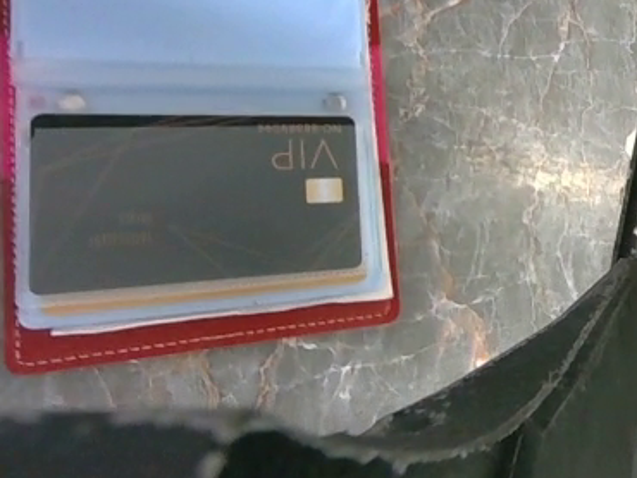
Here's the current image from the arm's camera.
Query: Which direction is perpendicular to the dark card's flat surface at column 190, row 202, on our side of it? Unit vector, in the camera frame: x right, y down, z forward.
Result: [0.02, -0.08, -1.00]
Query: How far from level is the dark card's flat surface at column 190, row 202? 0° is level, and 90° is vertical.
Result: 1 degree
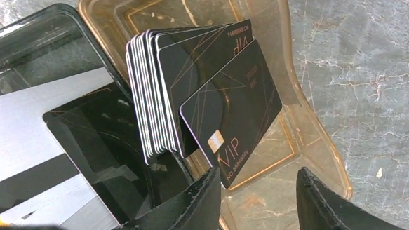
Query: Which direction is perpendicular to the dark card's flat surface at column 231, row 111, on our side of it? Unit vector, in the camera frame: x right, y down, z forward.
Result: [0.76, -0.10, -0.64]
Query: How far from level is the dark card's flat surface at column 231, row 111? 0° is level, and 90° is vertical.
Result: 46 degrees
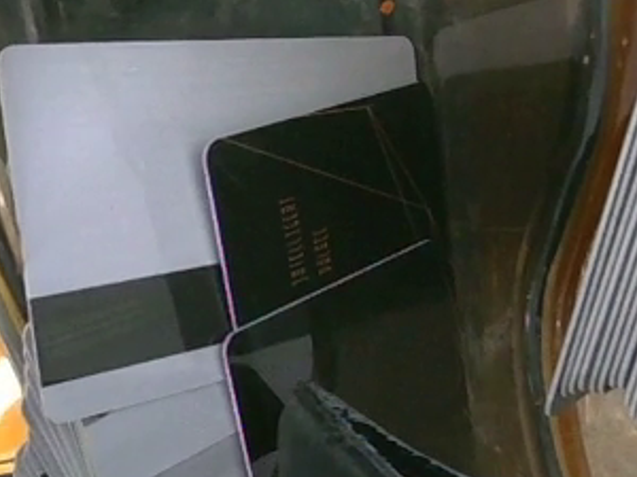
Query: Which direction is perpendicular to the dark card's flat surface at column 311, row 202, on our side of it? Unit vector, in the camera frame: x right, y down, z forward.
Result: [0.74, 0.07, -0.67]
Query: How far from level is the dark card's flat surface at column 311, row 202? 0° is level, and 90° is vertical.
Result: 38 degrees
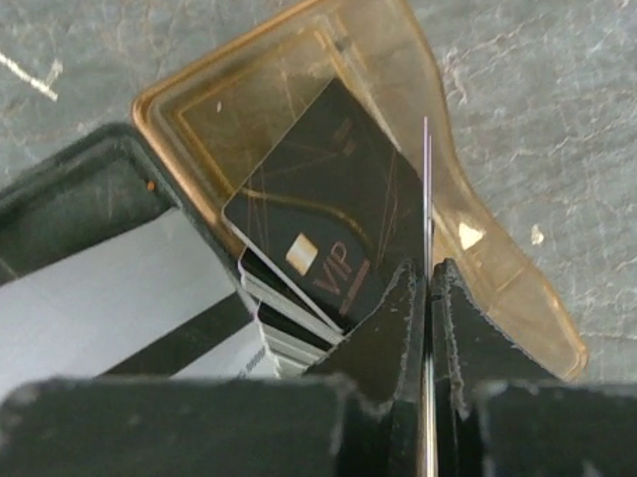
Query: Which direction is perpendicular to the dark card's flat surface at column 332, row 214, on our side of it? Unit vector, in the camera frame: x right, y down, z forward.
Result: [0.66, -0.28, -0.70]
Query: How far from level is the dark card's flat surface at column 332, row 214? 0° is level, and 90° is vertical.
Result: 40 degrees
